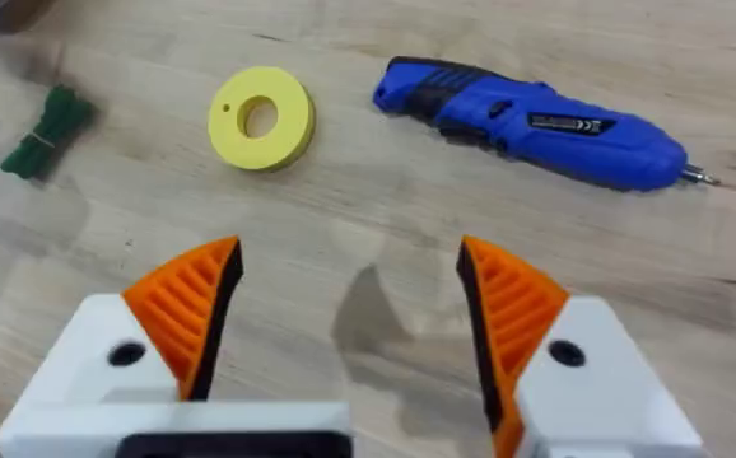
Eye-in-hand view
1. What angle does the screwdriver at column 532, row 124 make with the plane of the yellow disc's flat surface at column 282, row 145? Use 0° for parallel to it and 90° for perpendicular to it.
2°
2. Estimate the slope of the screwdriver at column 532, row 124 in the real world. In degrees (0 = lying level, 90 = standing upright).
2°
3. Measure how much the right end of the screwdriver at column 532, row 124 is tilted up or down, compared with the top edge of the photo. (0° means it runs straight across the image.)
Down by 19°
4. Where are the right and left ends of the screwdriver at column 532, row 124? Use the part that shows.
column 717, row 188 and column 381, row 72
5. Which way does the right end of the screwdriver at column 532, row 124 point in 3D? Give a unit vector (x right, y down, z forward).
x=0.88, y=0.41, z=-0.24
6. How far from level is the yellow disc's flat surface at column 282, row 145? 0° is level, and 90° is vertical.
1°
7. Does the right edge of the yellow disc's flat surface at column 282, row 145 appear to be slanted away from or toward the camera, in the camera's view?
Toward the camera
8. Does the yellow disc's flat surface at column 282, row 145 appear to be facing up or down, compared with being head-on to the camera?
Up
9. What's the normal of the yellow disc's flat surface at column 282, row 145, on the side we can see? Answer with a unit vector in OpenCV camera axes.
x=-0.18, y=-0.12, z=-0.98
